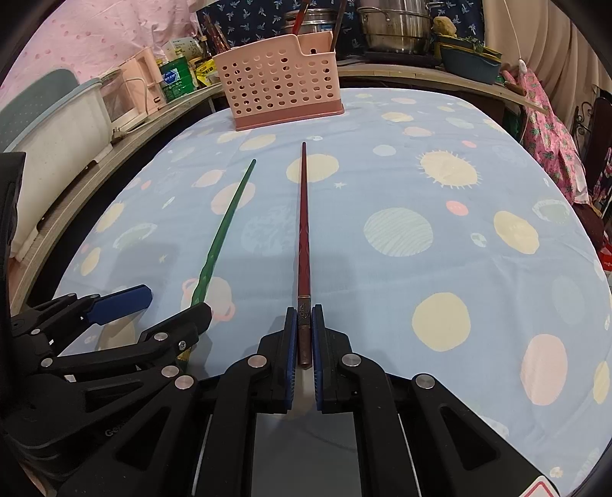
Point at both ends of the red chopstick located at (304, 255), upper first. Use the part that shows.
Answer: (303, 142) and (304, 368)
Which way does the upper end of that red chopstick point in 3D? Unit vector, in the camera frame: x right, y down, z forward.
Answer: (-0.01, -0.75, 0.66)
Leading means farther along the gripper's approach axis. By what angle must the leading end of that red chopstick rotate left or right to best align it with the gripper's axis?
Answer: Turn it 1 deg right
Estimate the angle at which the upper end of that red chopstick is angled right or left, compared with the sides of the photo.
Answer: 0 deg
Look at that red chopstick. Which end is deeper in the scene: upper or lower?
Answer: The upper end
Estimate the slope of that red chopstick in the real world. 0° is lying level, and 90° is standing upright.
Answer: 1 deg
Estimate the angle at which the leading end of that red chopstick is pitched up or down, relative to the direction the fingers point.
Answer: 36 deg up
